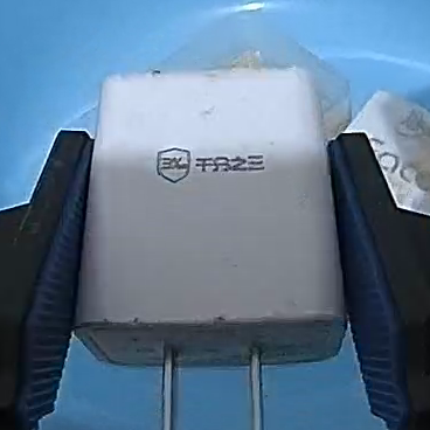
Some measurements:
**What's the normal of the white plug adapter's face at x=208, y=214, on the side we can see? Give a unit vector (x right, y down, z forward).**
[-0.03, -0.36, -0.93]

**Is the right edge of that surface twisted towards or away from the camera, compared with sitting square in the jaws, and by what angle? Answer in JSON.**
{"direction": "towards", "degrees": 3}

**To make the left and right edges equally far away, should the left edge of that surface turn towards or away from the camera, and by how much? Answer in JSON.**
{"turn": "towards", "degrees": 2}

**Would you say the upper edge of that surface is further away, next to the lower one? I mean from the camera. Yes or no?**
yes

